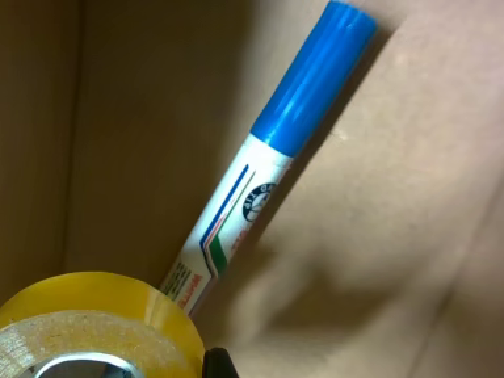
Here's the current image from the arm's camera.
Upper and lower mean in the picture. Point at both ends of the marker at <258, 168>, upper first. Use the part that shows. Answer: <356, 8> and <175, 304>
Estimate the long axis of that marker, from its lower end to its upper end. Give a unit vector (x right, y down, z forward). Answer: x=0.50, y=-0.83, z=-0.23
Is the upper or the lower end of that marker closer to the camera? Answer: the upper end
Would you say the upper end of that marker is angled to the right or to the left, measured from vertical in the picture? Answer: to the right
